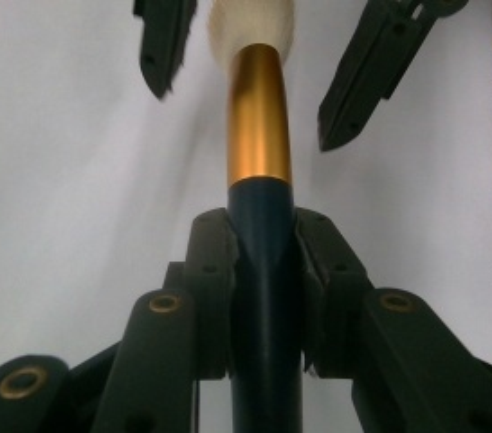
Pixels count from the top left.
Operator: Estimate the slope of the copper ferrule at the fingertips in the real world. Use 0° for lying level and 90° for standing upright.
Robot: 1 degree
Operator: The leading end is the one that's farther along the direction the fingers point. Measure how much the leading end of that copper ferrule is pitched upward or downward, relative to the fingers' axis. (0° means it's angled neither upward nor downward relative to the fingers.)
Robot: 50 degrees up
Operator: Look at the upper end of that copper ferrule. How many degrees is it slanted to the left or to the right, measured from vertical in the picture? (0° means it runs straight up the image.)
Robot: 2 degrees left
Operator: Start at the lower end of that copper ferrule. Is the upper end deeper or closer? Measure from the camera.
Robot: deeper
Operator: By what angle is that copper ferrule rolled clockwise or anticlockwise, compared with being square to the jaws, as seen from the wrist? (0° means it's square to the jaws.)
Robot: 0 degrees
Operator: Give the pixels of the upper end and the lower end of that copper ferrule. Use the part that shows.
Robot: <253, 44> and <258, 184>
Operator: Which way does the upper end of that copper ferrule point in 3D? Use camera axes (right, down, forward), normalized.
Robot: (-0.02, -0.93, 0.38)
